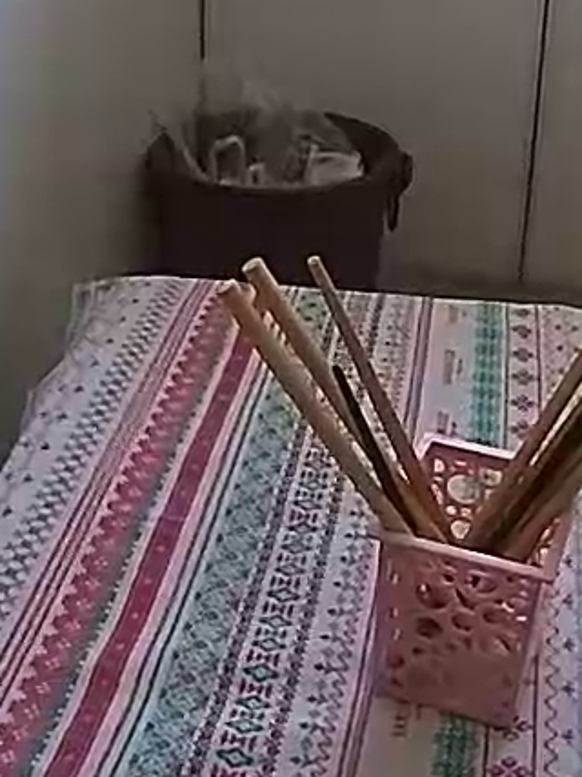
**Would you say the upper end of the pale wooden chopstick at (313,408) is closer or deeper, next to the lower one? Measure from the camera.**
closer

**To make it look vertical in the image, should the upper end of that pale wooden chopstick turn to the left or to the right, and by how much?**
turn it 35 deg right

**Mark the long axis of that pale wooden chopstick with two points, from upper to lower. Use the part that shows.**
(225,283) and (402,532)

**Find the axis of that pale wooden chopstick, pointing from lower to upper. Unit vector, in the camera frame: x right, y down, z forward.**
[-0.52, -0.74, -0.43]

